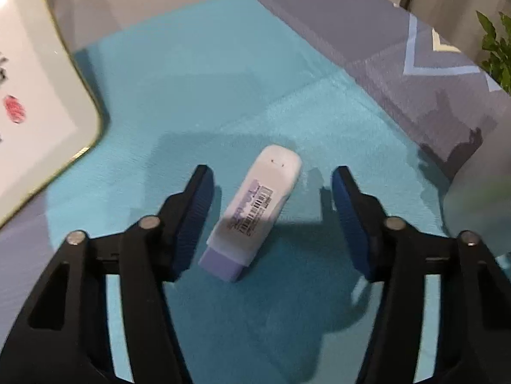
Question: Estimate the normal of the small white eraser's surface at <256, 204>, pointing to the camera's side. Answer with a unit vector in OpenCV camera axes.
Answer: [-0.06, -0.29, -0.96]

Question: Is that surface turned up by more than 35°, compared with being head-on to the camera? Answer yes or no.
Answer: No.

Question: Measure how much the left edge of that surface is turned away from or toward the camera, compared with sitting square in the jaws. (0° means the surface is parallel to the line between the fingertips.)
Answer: 0°.

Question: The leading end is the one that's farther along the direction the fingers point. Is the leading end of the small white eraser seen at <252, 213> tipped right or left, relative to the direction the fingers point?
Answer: Right.

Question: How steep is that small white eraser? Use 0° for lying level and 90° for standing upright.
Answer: 5°.

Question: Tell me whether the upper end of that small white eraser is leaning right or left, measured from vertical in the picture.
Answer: Right.

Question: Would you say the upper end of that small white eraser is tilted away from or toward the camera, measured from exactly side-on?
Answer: Away from the camera.

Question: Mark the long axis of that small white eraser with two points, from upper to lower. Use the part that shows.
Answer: <288, 149> and <214, 275>

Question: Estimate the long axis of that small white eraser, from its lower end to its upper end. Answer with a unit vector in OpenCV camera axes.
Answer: [0.49, -0.84, 0.21]

